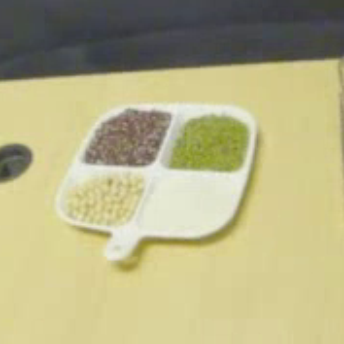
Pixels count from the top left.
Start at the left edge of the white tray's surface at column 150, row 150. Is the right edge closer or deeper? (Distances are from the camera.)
closer
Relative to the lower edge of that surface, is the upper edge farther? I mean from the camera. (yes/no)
yes
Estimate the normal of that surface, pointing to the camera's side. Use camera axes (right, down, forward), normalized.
(-0.16, -0.67, -0.73)
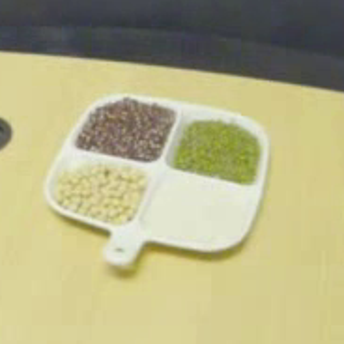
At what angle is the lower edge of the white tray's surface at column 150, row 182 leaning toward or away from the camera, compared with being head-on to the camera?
toward the camera by 43°
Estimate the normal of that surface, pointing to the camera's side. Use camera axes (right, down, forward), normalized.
(0.07, -0.69, -0.72)
